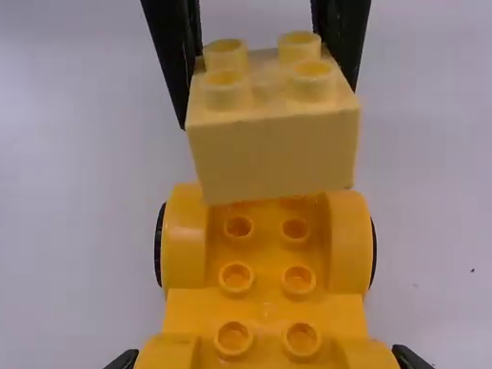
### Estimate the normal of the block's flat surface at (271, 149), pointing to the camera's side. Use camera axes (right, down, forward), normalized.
(0.03, 0.58, -0.81)

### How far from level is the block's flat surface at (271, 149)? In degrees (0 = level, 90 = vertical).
81°

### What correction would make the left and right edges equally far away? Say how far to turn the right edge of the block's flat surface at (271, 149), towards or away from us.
turn it 6° towards us

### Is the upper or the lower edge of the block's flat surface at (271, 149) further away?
lower

